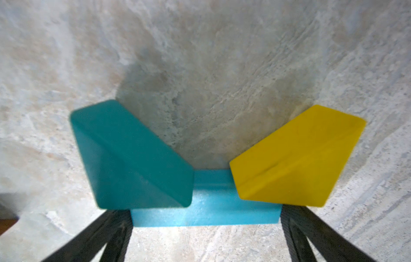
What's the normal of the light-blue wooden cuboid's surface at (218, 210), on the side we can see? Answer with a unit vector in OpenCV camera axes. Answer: x=0.04, y=0.44, z=-0.90
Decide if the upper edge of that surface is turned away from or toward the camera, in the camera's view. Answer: Toward
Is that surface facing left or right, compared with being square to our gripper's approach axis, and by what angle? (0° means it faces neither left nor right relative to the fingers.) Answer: 3 degrees right
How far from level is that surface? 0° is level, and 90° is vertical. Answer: 7 degrees
